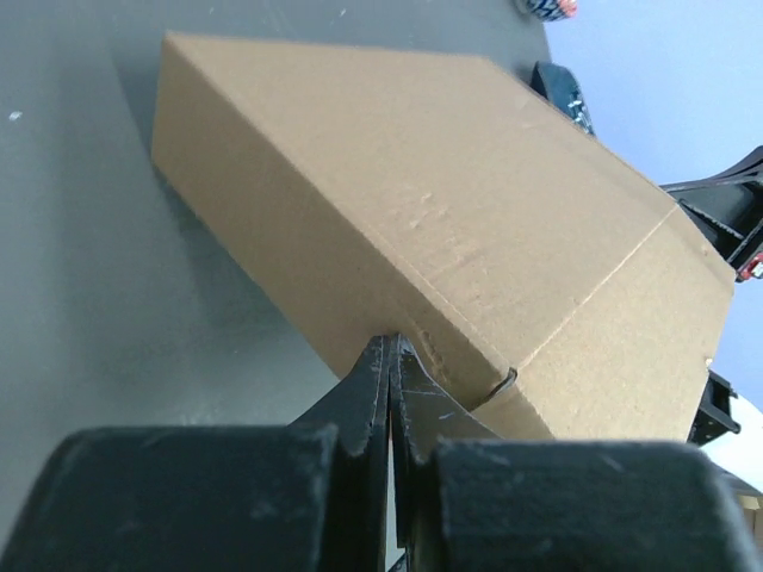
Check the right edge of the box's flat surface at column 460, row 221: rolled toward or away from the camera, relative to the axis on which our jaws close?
away

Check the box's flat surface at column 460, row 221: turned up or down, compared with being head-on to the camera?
up

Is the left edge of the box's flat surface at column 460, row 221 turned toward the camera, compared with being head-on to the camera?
yes

